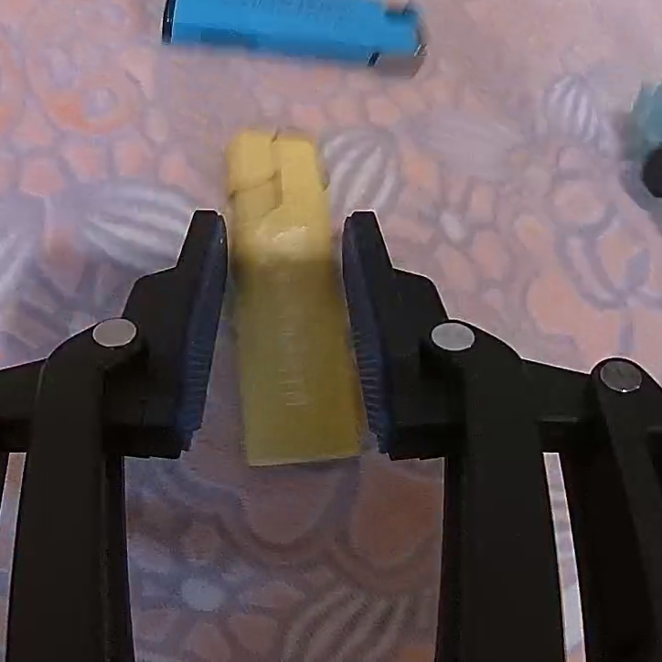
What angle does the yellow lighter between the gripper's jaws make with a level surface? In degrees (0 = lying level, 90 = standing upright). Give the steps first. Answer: Ends: upper <267, 127>; lower <310, 463>
Axis, lower to upper (right, down, forward): [-0.15, -0.98, 0.14]
Up: [0.29, -0.22, -0.93]
Result: 2 deg
